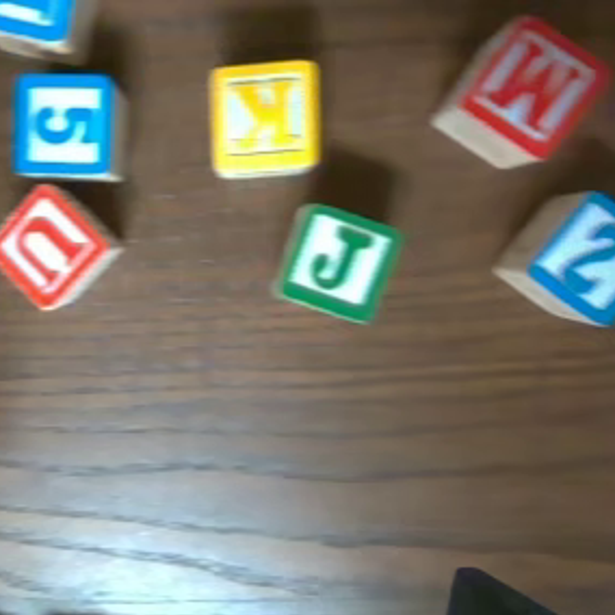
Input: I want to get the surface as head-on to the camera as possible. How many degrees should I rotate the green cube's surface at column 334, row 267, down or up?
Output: turn it up by 2°
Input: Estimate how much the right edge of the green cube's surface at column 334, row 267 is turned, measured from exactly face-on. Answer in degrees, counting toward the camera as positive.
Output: -6
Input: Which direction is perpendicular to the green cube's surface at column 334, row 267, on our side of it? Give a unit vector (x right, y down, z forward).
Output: (0.07, 0.09, -0.99)
